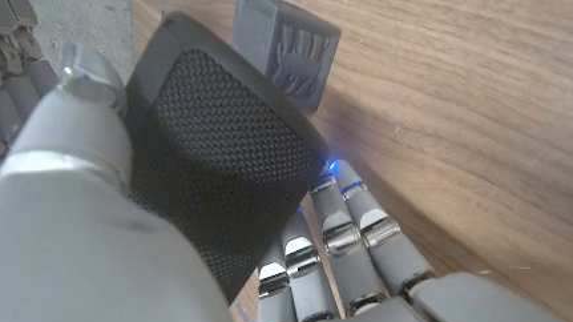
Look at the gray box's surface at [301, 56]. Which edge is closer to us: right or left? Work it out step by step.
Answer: Normal (right, down, forward): x=0.51, y=0.47, z=-0.72
Result: left
